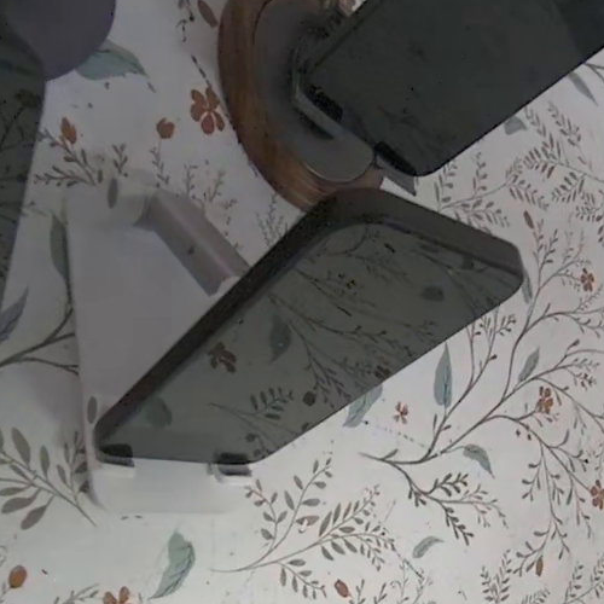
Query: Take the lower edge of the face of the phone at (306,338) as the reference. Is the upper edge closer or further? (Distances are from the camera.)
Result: Closer
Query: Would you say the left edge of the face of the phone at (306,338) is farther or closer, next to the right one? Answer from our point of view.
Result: Closer
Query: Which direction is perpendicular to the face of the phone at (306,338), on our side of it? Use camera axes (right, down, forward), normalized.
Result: (0.16, 0.88, -0.45)
